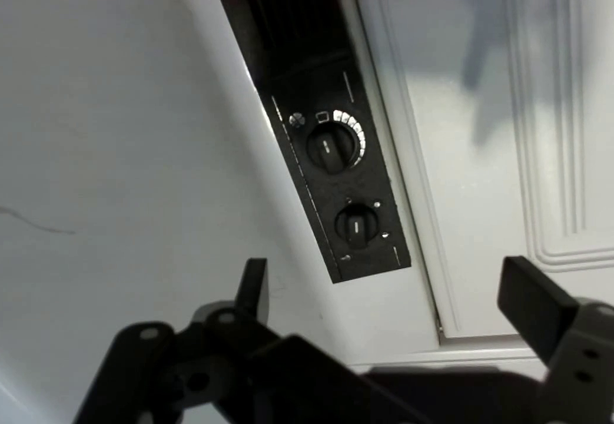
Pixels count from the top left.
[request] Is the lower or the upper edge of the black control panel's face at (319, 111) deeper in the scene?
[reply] The lower edge
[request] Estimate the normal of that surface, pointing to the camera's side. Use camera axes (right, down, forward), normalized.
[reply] [-0.03, 0.50, -0.86]
